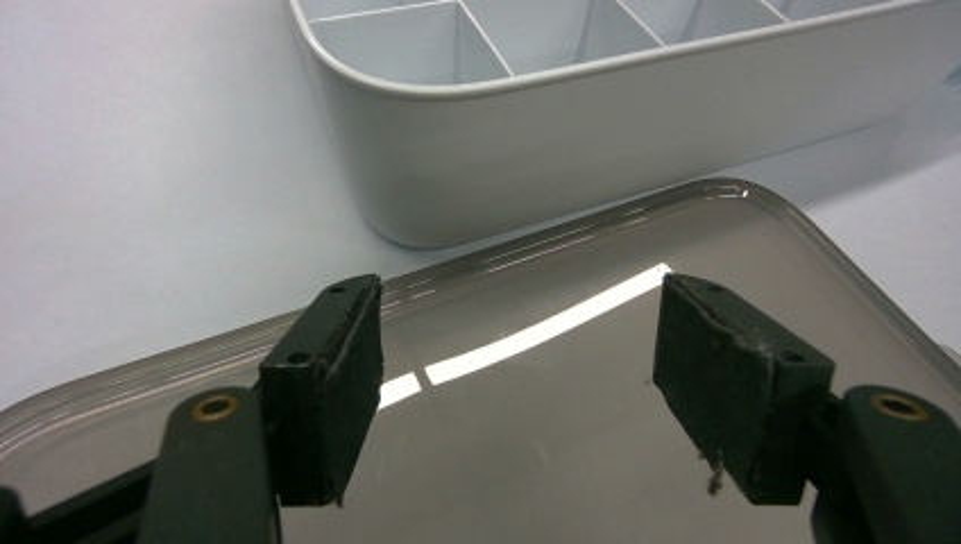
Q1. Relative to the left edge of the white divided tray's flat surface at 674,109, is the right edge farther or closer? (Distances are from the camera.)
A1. farther

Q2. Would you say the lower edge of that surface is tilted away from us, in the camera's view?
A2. yes

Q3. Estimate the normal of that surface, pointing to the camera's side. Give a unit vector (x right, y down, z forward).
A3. [0.37, 0.84, -0.39]

